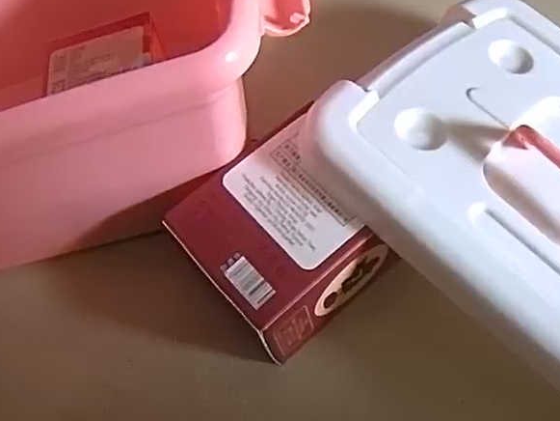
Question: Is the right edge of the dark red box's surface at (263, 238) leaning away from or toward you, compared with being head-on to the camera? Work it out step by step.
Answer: Normal (right, down, forward): (-0.14, -0.45, -0.88)
Result: Toward.

